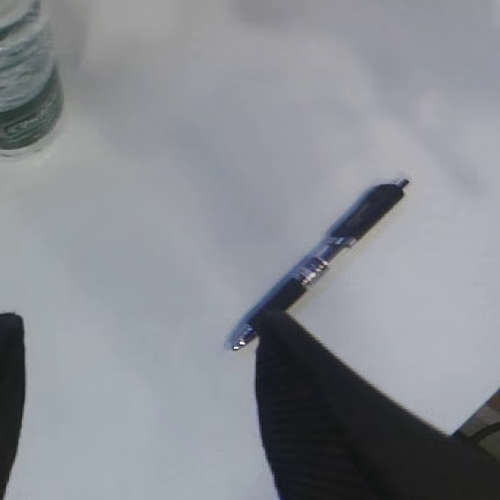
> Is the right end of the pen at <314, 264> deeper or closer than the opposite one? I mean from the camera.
deeper
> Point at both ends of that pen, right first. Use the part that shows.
<405, 178> and <229, 345>
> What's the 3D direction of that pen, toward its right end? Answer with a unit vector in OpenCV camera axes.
x=0.71, y=-0.67, z=0.23
